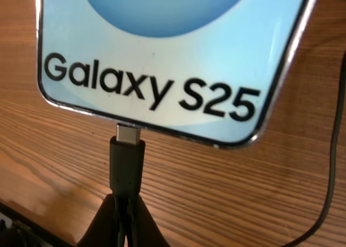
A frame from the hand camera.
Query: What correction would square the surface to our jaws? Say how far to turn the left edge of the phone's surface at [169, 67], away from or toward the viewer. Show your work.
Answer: Normal (right, down, forward): (-0.10, 0.21, -0.97)
Line between the fingertips: (0.98, 0.01, 0.21)
Result: Turn it 17 deg toward the viewer.
